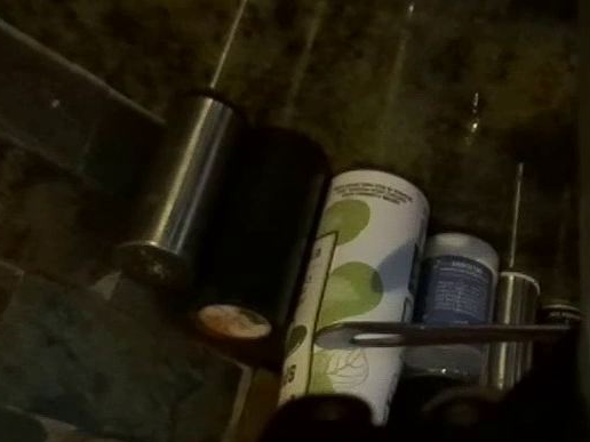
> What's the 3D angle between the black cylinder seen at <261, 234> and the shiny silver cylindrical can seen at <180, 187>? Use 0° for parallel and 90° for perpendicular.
4°
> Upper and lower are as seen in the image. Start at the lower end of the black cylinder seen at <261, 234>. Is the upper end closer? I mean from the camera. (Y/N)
N
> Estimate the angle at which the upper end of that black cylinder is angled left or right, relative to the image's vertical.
10° right
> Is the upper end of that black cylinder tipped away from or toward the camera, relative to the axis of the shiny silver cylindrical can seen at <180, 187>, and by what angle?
3° toward
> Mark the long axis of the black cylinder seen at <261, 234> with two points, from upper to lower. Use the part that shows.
<279, 128> and <242, 340>
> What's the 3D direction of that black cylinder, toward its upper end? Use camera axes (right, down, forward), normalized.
(0.13, -0.85, 0.51)
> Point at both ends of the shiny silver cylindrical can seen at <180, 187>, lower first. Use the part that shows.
<151, 283> and <210, 91>
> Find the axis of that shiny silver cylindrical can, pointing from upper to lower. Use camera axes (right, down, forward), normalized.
(-0.17, 0.82, -0.55)
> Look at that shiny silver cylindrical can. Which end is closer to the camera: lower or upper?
lower
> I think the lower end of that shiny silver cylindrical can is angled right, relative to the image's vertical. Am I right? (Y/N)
N
